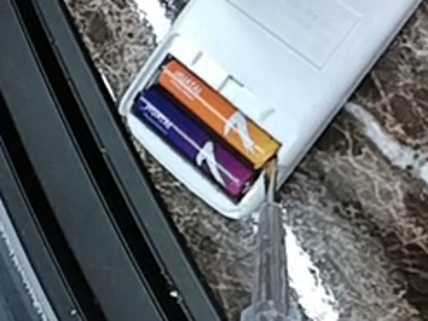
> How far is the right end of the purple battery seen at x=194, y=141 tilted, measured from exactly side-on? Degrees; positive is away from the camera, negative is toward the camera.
-18
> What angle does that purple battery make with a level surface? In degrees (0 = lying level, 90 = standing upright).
1 degree
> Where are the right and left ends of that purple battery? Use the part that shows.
x=249, y=187 and x=139, y=94
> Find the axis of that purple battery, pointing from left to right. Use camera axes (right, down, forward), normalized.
[0.74, 0.62, -0.26]
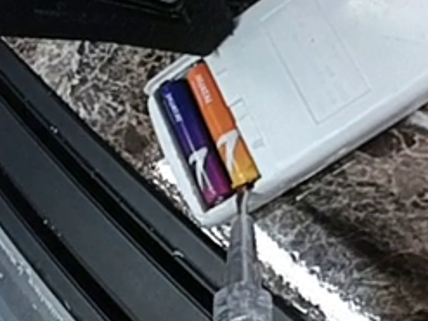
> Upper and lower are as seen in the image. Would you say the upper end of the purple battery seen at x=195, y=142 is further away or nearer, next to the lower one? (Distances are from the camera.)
further away
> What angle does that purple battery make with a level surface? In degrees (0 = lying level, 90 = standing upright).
1 degree
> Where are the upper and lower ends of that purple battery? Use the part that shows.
x=168, y=82 and x=223, y=201
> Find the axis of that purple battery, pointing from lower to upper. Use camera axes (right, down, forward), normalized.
[-0.40, -0.86, 0.32]
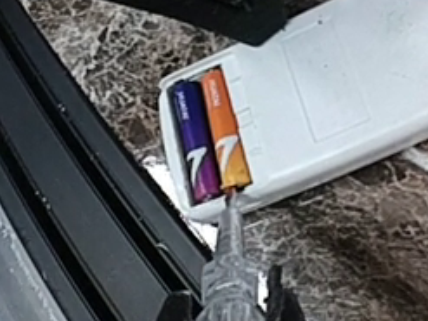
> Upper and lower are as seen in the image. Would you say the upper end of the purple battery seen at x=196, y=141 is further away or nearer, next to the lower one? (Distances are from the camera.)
further away
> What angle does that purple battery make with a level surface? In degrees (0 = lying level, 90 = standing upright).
1 degree
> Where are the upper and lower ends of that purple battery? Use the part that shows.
x=183, y=82 and x=209, y=201
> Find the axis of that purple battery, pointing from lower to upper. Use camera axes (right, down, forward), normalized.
[-0.21, -0.92, 0.34]
